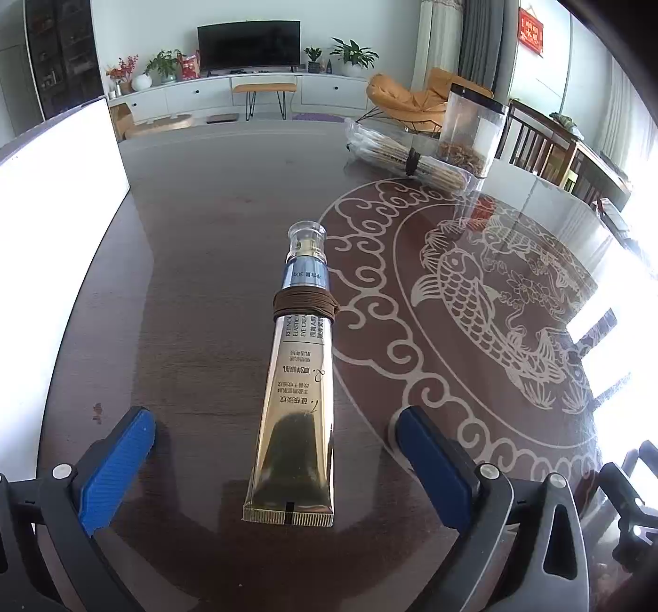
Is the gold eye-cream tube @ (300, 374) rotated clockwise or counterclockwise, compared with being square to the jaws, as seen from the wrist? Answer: clockwise
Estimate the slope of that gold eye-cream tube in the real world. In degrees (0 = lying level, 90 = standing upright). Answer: 6 degrees
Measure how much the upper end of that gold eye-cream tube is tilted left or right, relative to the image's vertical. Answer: right by 4 degrees
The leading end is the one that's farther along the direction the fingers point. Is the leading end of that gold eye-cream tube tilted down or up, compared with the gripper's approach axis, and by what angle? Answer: up by 46 degrees
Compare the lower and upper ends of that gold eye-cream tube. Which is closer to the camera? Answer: the lower end
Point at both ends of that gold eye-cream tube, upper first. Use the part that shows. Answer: (308, 220) and (286, 526)
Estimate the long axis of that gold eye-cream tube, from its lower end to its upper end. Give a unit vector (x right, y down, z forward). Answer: x=0.00, y=-0.83, z=0.56
